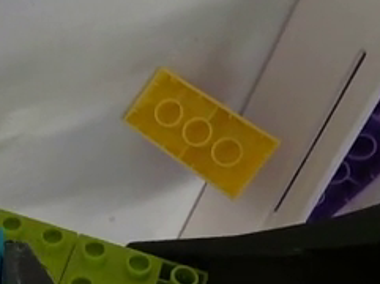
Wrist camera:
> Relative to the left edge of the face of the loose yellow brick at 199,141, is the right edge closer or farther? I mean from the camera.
Closer.
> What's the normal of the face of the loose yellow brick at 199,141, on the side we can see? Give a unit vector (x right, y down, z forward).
(-0.18, -0.14, -0.97)
